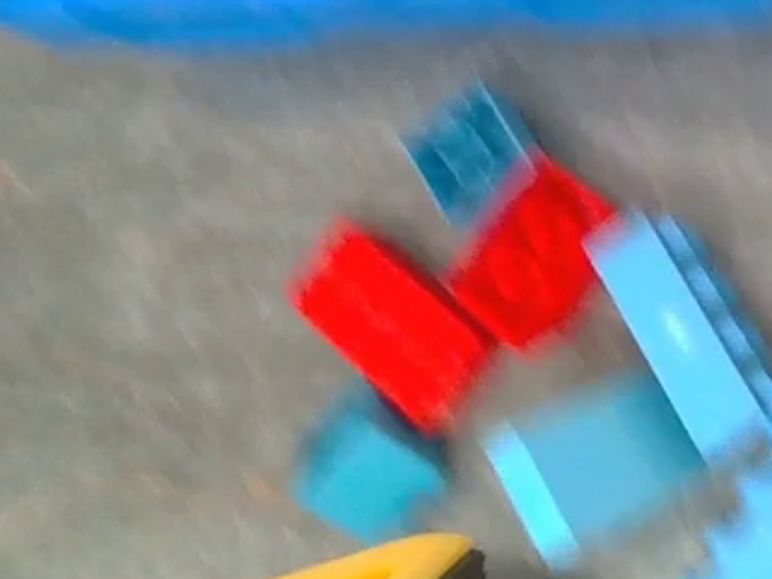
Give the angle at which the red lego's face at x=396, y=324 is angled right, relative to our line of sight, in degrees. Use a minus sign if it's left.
-34
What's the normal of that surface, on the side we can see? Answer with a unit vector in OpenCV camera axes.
[-0.56, -0.09, -0.82]
